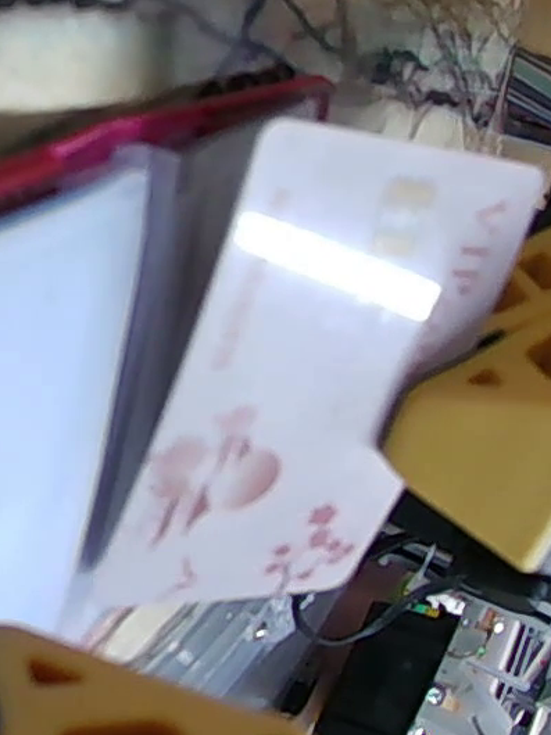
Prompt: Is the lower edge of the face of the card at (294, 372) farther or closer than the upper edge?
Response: Farther.

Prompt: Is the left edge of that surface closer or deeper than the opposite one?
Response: Closer.

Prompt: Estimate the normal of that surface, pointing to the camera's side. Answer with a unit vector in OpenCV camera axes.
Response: [0.41, 0.59, -0.70]

